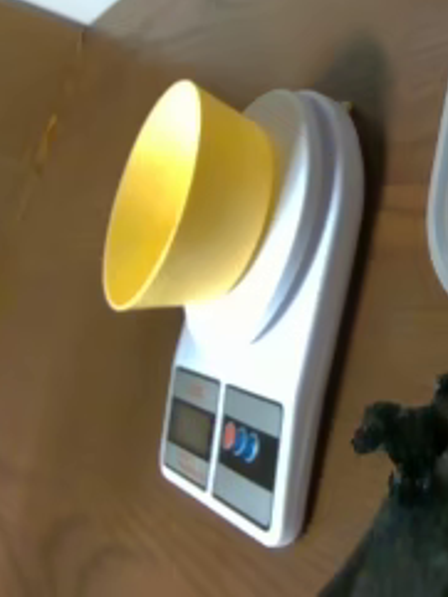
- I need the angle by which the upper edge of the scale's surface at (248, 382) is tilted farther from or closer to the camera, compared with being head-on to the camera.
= Farther by 3 degrees.
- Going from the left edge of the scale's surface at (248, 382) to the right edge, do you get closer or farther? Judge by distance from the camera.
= Closer.
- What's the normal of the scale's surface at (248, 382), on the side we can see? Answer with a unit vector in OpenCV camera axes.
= (-0.92, -0.08, -0.39)
